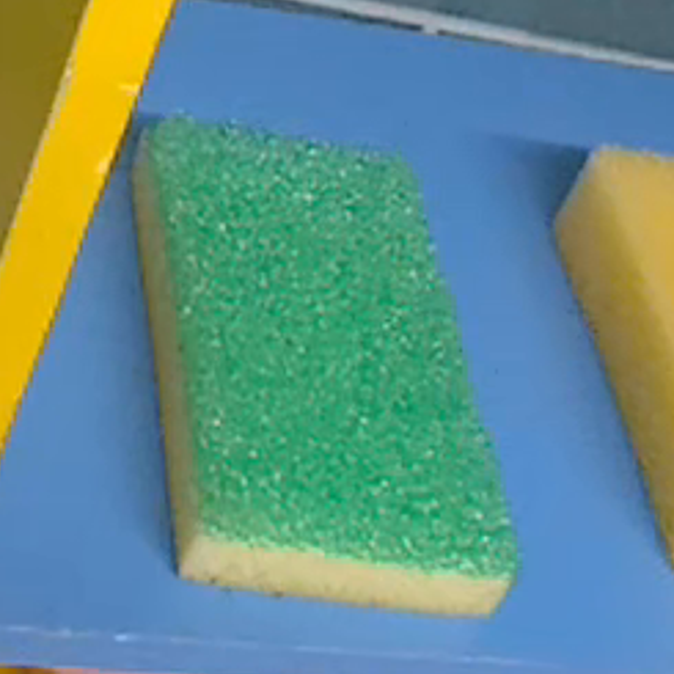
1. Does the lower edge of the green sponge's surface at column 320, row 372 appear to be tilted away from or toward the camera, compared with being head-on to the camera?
Toward the camera.
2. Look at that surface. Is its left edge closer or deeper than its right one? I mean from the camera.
Closer.
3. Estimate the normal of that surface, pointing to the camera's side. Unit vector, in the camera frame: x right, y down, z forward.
[0.34, -0.63, -0.70]
